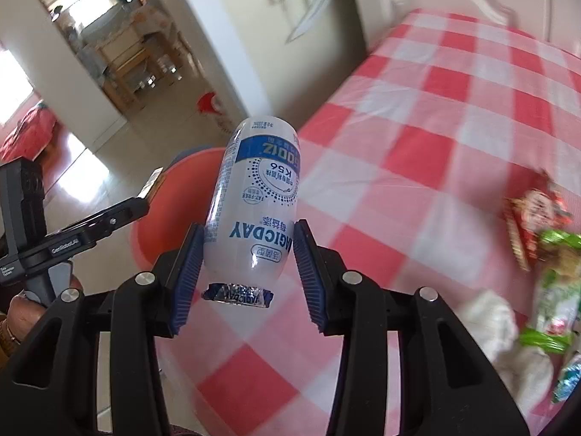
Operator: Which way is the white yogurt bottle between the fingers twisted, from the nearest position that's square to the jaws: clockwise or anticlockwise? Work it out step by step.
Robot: Ends: upper (270, 116); lower (235, 305)
Axis, lower to upper (right, down, forward): [0.11, -0.94, 0.33]
Fingers: [-0.15, -0.46, 0.88]
Result: clockwise
